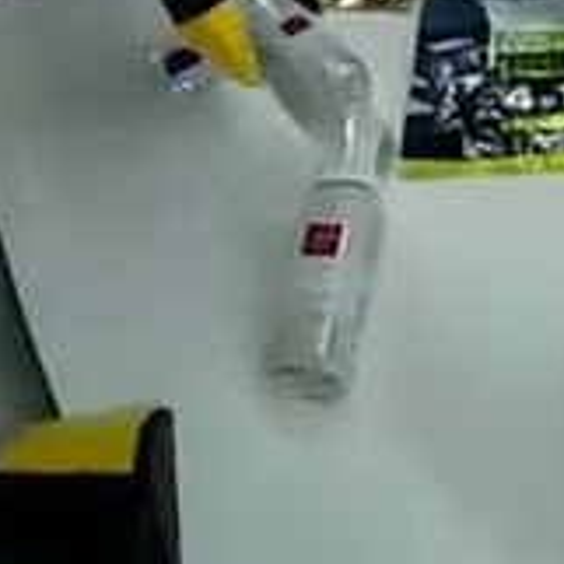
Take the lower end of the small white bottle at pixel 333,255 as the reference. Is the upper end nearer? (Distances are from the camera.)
no
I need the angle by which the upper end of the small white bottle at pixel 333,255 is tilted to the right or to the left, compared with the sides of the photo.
12° right
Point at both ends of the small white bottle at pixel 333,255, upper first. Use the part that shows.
366,113 and 305,398
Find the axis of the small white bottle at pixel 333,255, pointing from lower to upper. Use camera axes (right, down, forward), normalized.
[0.22, -0.82, 0.53]
